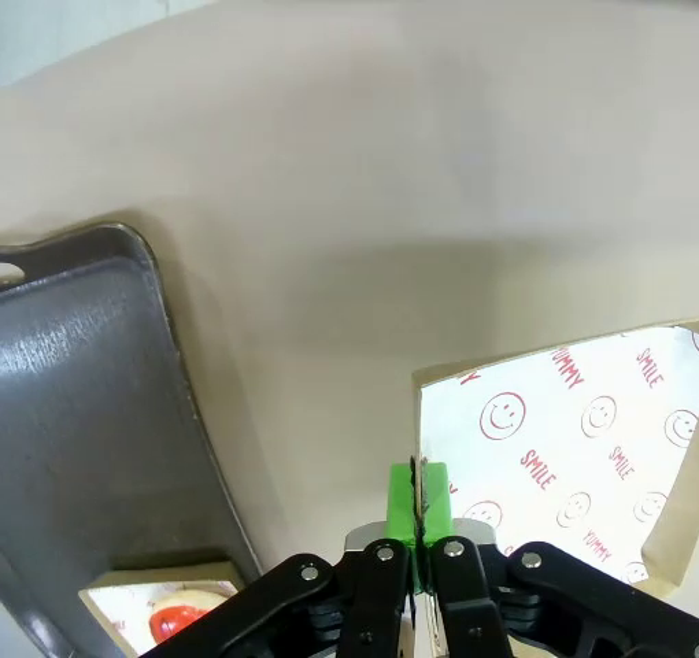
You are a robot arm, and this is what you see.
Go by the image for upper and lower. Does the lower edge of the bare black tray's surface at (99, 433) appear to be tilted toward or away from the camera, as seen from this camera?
Away from the camera
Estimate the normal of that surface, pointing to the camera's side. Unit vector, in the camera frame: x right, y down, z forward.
(-0.03, 0.29, -0.96)
